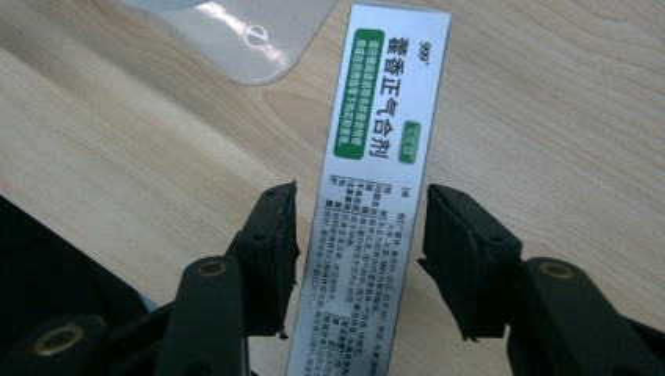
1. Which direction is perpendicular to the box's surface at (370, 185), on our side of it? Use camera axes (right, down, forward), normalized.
x=-0.13, y=0.03, z=-0.99
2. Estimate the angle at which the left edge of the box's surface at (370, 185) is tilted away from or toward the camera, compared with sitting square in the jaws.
away by 8 degrees
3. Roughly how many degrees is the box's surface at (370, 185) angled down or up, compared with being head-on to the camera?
down by 1 degree
